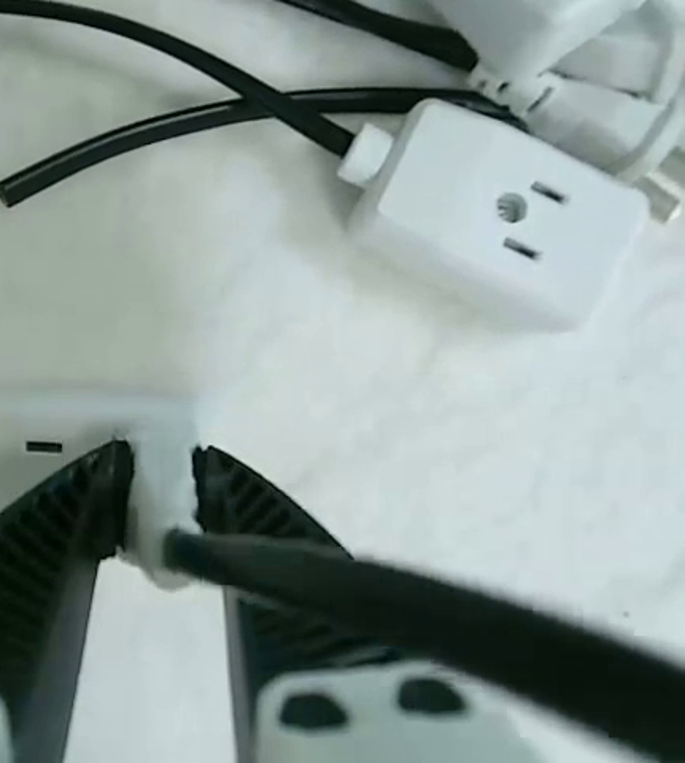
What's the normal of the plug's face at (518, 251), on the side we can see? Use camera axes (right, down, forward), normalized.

(0.19, 0.15, -0.97)

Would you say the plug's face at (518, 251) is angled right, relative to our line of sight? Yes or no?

yes

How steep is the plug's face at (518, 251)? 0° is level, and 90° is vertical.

5°

